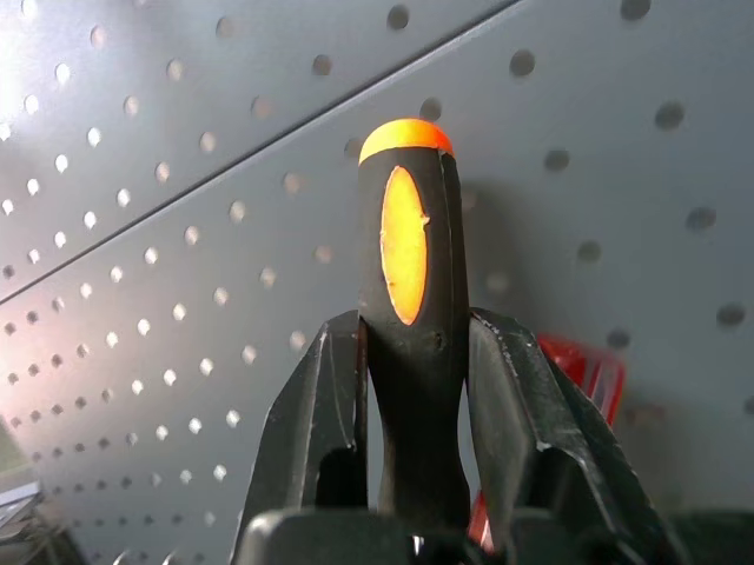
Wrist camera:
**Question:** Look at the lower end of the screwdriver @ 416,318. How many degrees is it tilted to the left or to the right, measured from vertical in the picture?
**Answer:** 3 degrees right

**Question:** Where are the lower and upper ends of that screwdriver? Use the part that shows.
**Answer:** 425,529 and 406,119

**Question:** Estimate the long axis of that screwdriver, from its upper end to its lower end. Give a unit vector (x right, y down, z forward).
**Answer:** x=0.05, y=1.00, z=0.03

